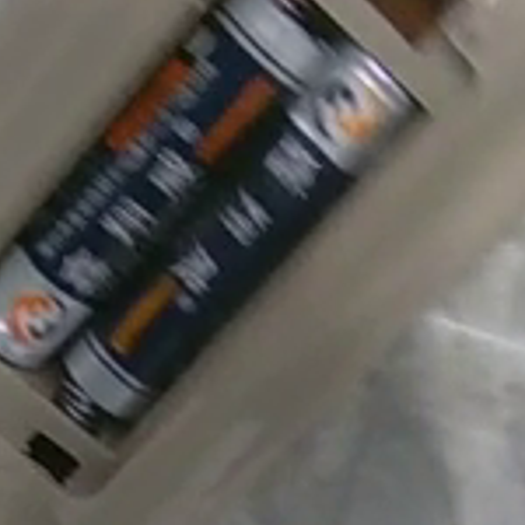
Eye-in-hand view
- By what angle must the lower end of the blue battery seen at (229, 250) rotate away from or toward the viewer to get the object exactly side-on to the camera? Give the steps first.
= Ends: lower (76, 422); upper (389, 70)
Axis, upper to lower (right, down, forward): [-0.66, 0.71, 0.24]
Result: turn it toward the viewer by 15 degrees
